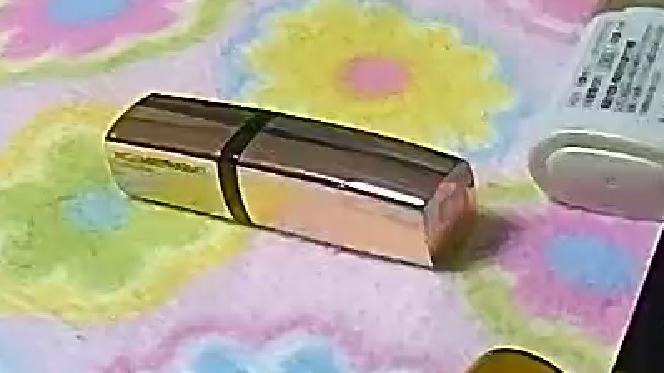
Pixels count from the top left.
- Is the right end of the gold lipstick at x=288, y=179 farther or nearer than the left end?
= nearer
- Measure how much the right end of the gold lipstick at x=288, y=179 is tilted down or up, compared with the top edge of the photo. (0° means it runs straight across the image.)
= down by 15 deg
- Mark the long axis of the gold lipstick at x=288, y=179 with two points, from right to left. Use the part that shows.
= x=470, y=234 and x=104, y=136
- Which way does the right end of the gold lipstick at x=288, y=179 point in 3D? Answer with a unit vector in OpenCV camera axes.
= (0.84, 0.26, -0.47)
